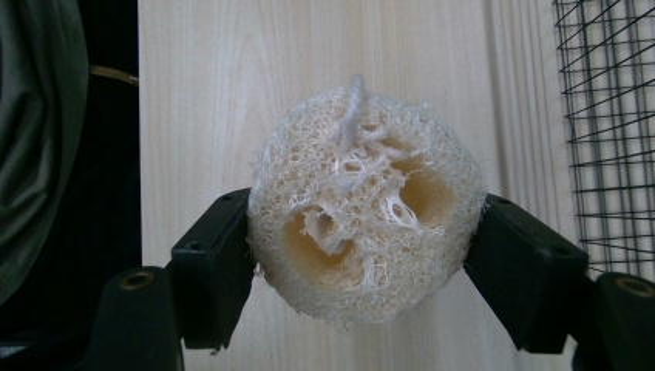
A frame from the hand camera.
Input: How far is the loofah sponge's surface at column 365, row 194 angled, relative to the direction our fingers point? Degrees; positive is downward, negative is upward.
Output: -17
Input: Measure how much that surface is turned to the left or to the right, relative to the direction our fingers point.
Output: 1° right
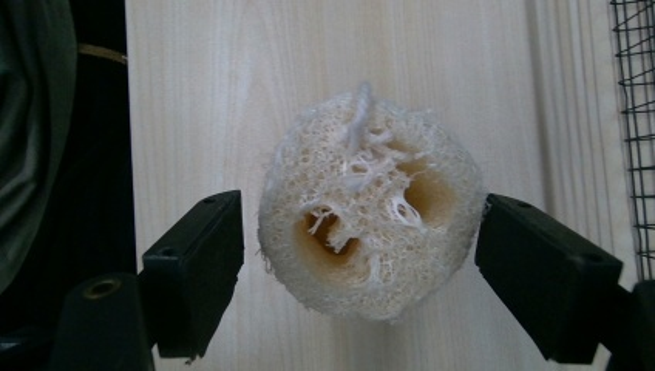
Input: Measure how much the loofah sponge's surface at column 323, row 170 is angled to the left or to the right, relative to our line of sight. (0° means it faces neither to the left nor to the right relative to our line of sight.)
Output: 1° right
